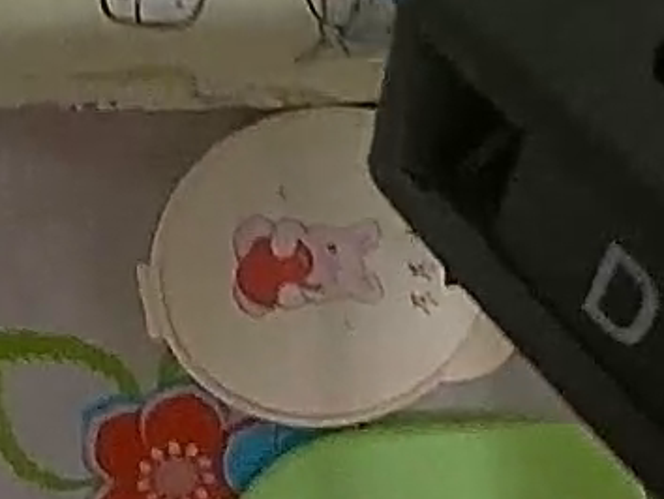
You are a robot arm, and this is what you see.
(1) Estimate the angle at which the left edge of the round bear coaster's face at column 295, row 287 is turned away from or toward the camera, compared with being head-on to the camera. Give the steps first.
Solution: Normal (right, down, forward): x=0.12, y=-0.01, z=-0.99
Result: 5° toward the camera
